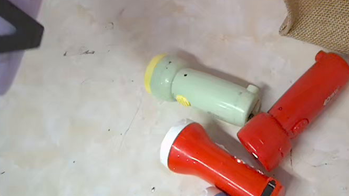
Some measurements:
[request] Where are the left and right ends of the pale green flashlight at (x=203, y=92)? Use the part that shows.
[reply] (x=145, y=70) and (x=257, y=112)
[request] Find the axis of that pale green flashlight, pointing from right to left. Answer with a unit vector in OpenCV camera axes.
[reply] (-0.81, -0.31, 0.49)
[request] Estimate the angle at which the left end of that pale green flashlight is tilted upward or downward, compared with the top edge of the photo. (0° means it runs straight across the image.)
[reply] 21° upward
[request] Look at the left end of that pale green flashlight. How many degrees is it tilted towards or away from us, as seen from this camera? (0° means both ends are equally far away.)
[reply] 27° away from us
